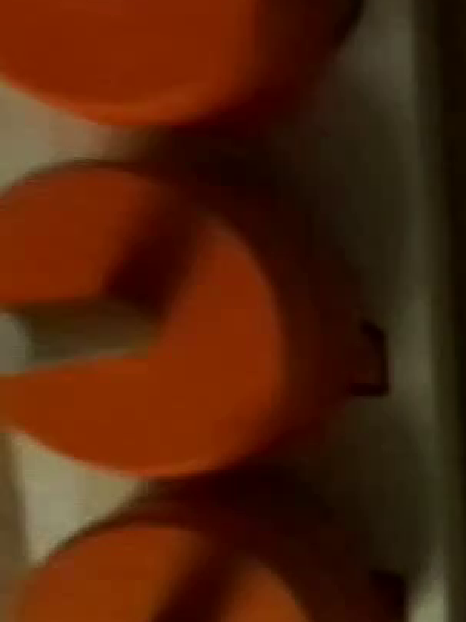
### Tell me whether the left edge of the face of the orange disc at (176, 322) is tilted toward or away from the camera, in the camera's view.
away

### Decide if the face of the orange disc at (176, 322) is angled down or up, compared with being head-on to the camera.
down

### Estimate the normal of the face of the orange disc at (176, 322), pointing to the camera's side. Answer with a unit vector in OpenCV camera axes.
(-0.39, 0.12, -0.91)

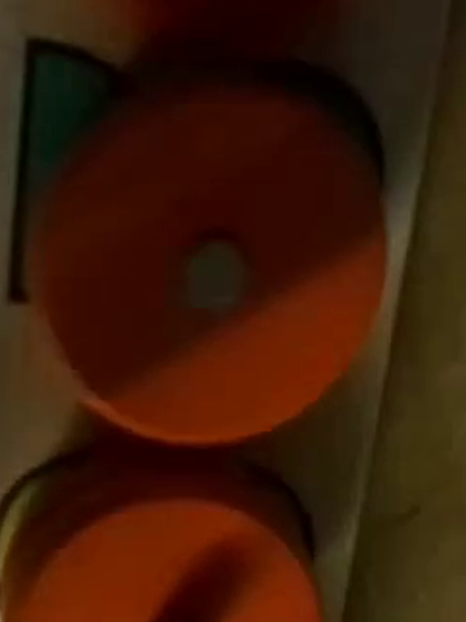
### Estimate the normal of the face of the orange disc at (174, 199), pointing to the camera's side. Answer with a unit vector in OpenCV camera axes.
(0.19, 0.15, -0.97)

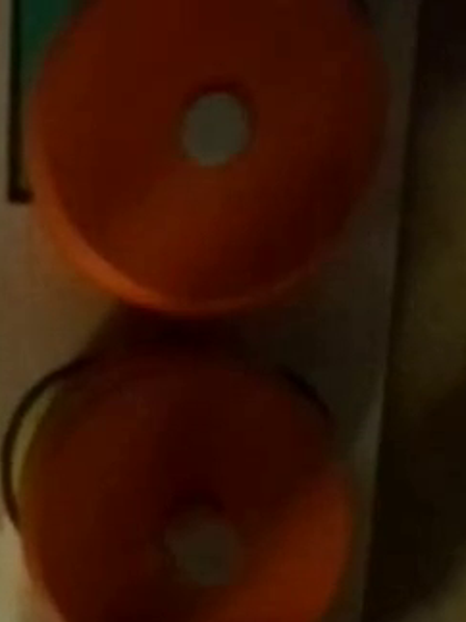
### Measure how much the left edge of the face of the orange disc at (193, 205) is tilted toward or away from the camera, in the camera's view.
4 deg toward

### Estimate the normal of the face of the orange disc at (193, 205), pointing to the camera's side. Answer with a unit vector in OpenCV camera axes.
(0.10, 0.08, -0.99)

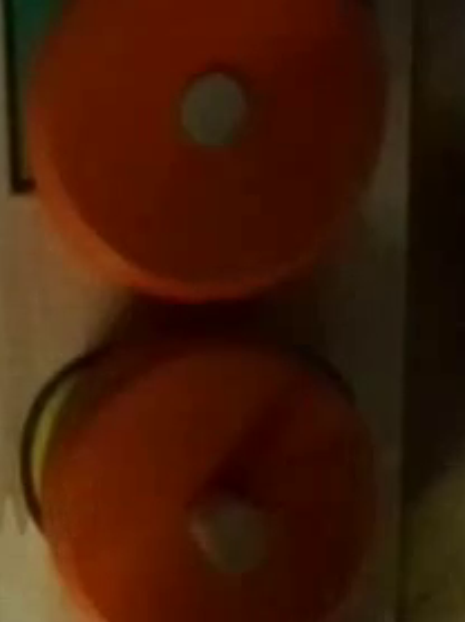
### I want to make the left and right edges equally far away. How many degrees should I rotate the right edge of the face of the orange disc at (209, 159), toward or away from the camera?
turn it 10 deg toward the camera

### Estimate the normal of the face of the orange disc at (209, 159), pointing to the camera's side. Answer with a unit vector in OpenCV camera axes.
(0.19, 0.06, -0.98)

